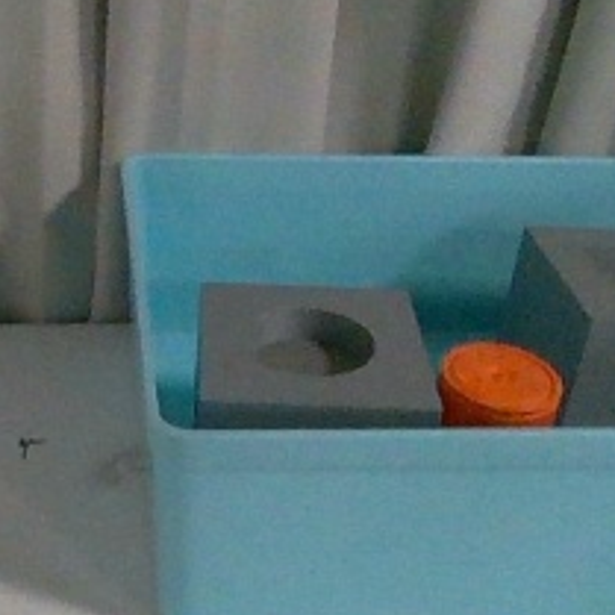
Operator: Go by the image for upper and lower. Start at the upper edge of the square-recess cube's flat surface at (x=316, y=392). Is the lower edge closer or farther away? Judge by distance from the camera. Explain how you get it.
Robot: Normal (right, down, forward): (0.11, -0.84, -0.53)
Result: closer
